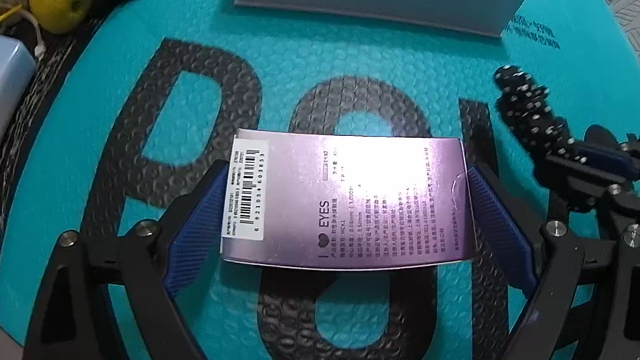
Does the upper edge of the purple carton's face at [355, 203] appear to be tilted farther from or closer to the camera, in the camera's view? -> Farther from the camera
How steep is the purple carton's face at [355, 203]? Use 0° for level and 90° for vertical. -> 7°
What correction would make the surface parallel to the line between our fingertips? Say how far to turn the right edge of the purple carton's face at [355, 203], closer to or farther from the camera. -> Turn it 5° closer to the camera
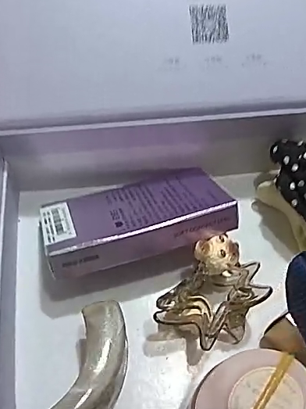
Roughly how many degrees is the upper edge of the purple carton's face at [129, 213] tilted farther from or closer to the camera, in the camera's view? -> 60° farther from the camera
